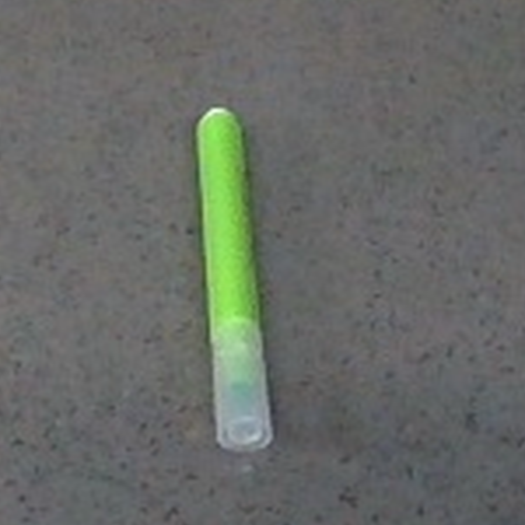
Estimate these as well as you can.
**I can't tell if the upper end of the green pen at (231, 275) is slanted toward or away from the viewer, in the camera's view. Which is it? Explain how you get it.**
Ends: upper (217, 109); lower (245, 450)
Axis, lower to upper (right, down, forward): [-0.07, -0.73, 0.68]
Result: away

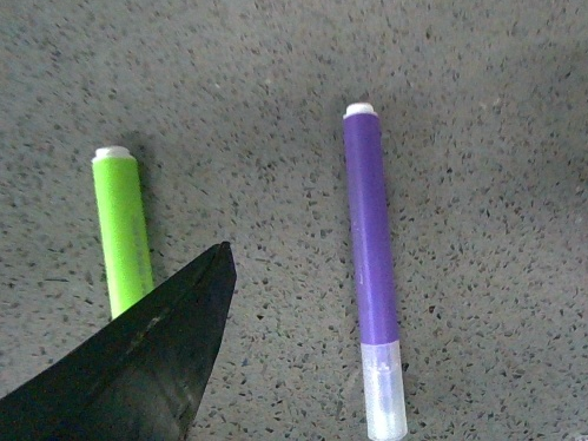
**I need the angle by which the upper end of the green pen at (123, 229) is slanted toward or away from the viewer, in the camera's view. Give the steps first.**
Ends: upper (112, 146); lower (134, 313)
Axis, lower to upper (right, down, forward): [-0.20, -0.98, 0.09]
Result: away by 8°

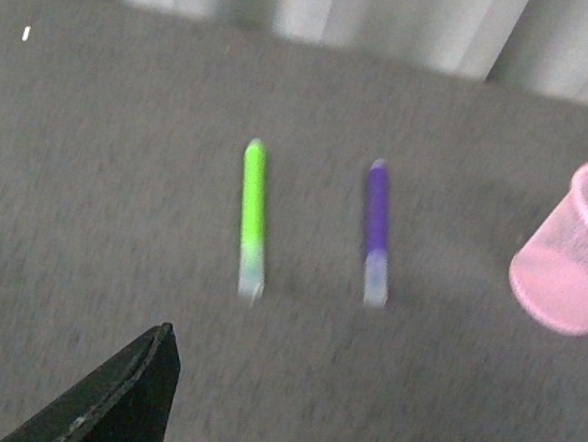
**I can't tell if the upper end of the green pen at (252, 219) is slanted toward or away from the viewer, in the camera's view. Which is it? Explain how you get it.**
Ends: upper (255, 139); lower (250, 298)
Axis, lower to upper (right, down, forward): [-0.02, -0.76, 0.65]
Result: away

